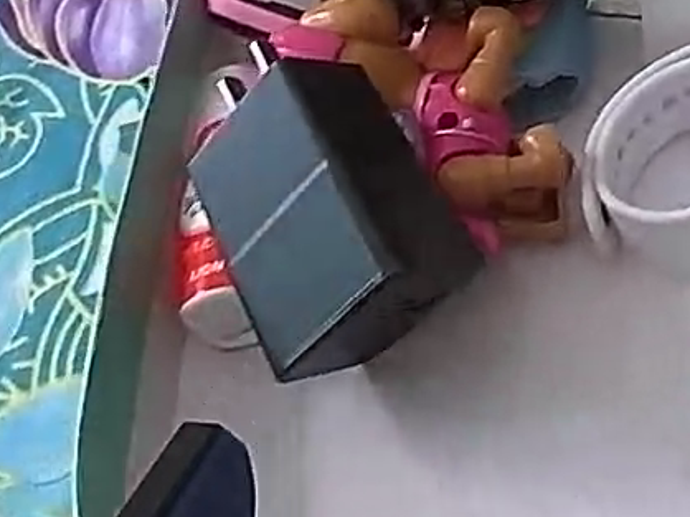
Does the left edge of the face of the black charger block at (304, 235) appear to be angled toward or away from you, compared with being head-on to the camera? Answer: Away.
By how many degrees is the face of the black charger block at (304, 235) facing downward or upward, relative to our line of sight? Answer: Down by 3 degrees.
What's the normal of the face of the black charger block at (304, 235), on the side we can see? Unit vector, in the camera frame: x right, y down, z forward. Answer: (-0.70, 0.06, -0.71)
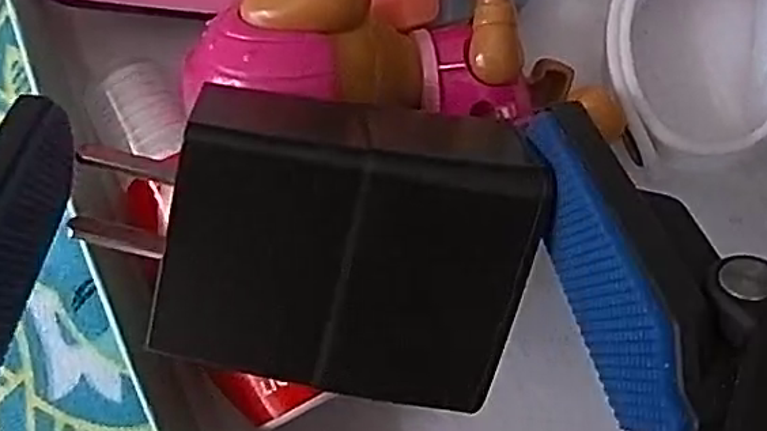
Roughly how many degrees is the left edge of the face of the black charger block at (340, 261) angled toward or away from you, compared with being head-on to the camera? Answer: Toward by 2 degrees.
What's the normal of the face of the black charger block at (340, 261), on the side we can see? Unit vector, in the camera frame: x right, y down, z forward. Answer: (0.09, 0.21, -0.97)
